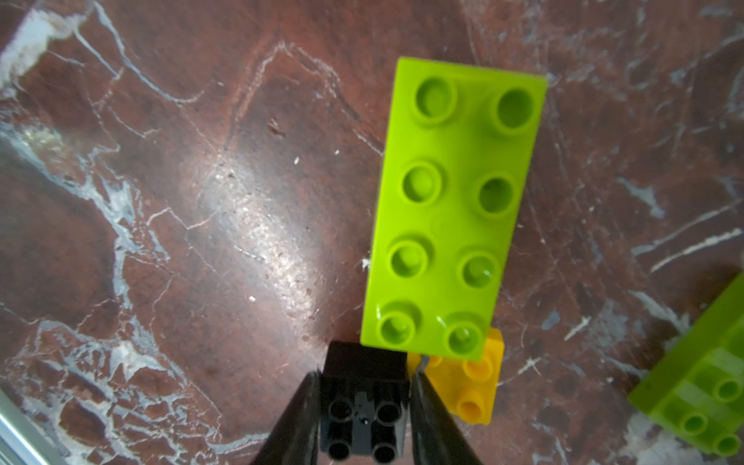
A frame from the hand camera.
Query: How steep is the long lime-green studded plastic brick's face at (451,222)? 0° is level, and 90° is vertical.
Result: 2°
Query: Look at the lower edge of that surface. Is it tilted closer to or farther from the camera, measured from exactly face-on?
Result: farther
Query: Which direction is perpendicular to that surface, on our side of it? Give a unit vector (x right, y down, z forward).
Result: [-0.03, 0.23, -0.97]
